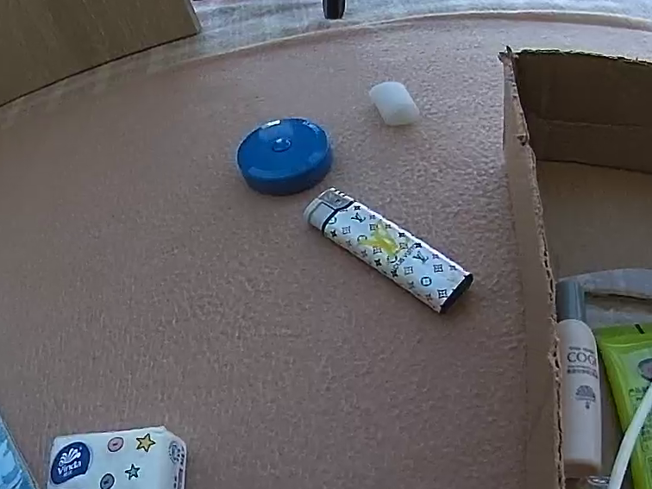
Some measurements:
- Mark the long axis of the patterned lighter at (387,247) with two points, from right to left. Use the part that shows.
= (460,298) and (312,199)
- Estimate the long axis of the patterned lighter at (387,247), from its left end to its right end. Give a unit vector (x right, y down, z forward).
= x=0.70, y=0.48, z=-0.53
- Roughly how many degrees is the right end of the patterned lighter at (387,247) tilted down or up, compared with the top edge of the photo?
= 34° down.
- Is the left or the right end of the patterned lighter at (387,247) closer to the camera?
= Right.
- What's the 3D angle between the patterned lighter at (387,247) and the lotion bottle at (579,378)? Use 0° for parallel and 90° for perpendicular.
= 51°.
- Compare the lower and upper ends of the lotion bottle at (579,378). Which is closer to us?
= Lower.
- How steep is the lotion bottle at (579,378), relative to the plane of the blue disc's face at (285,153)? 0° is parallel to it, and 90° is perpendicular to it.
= 8°.
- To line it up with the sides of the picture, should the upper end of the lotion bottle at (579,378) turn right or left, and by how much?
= Turn it 5° right.
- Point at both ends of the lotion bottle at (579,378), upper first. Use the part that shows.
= (565,279) and (584,477)
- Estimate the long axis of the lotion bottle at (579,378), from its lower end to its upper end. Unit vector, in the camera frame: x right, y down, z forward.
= x=0.11, y=-0.74, z=0.66
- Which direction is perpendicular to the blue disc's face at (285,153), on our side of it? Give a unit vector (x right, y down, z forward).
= x=-0.16, y=-0.56, z=-0.81
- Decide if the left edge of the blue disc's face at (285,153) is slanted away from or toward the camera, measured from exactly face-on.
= Away.
